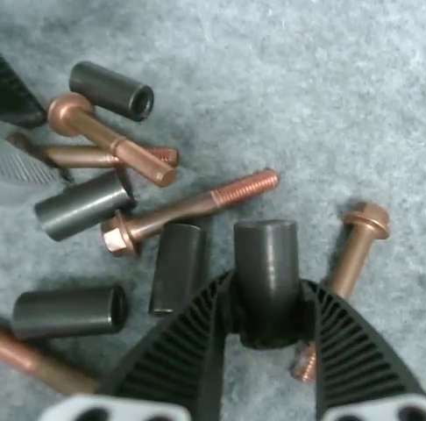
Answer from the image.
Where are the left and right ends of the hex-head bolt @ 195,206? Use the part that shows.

104,241 and 277,174

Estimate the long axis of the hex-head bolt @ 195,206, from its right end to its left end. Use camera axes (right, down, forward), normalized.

[-0.92, 0.37, -0.10]

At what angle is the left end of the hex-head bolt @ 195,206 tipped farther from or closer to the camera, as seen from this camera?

closer by 4°

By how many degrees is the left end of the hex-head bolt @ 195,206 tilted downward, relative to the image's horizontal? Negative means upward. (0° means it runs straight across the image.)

21

